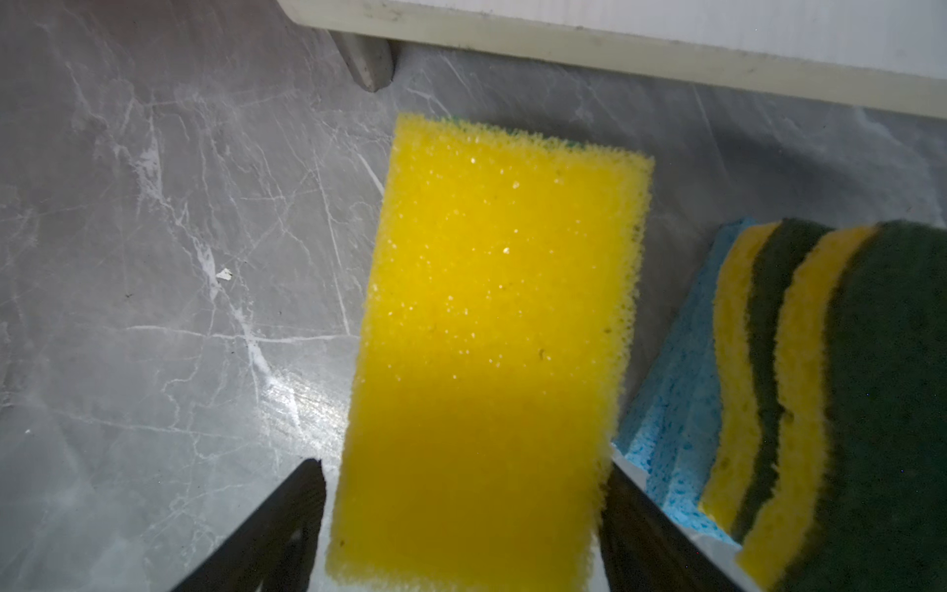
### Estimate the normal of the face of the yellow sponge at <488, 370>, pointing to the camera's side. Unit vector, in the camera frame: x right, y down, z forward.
x=0.01, y=-0.03, z=-1.00

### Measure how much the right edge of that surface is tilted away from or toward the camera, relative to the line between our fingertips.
2° toward the camera.

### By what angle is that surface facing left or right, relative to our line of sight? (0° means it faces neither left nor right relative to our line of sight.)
3° right.

